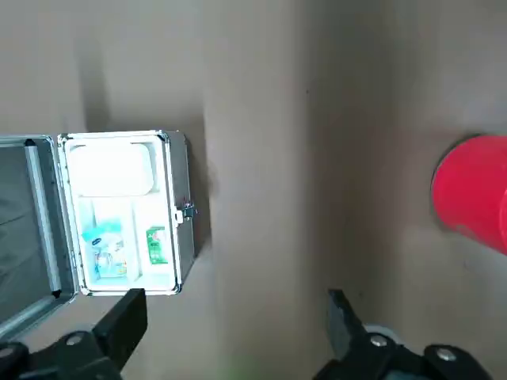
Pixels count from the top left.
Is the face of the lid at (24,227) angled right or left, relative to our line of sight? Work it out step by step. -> Normal (right, down, forward): [0.99, -0.02, -0.15]
Result: right
